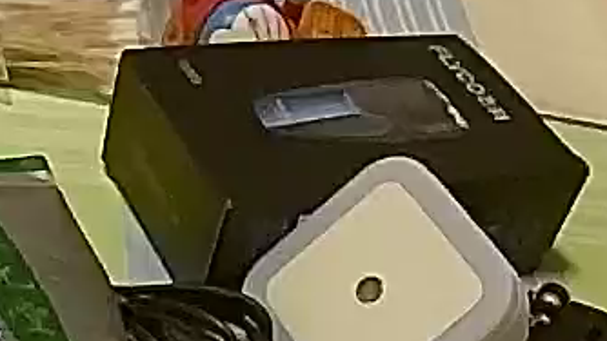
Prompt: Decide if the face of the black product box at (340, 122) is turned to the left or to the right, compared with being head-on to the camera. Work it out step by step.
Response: Normal (right, down, forward): (0.23, -0.78, -0.58)
Result: right

